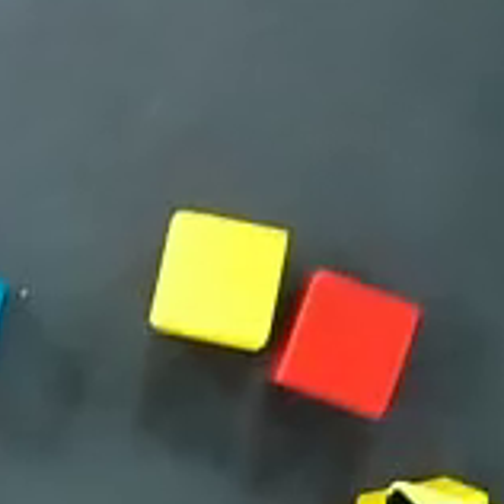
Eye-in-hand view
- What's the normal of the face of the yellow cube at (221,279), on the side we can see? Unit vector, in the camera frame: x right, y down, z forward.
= [0.05, -0.17, -0.98]
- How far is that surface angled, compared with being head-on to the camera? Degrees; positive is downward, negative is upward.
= -7
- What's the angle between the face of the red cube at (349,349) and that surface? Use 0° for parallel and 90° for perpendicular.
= 0 deg
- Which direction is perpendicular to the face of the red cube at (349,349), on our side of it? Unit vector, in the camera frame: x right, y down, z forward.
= [0.05, -0.17, -0.98]
